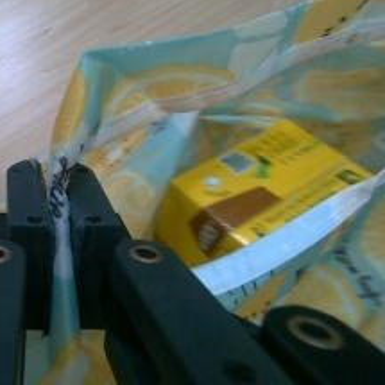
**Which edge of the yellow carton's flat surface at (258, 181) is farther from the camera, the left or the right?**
the right edge

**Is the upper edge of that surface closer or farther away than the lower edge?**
farther away

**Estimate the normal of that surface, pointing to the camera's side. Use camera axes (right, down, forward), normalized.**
(0.25, -0.58, -0.78)

